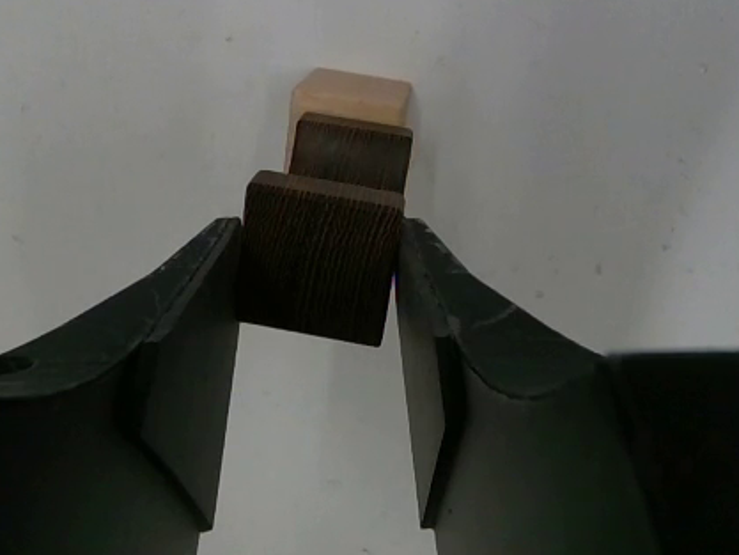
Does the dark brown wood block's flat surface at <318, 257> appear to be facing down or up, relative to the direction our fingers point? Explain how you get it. Normal (right, down, forward): x=-0.13, y=0.35, z=-0.93
Fingers: x=-0.02, y=-0.87, z=0.49
Result: Up
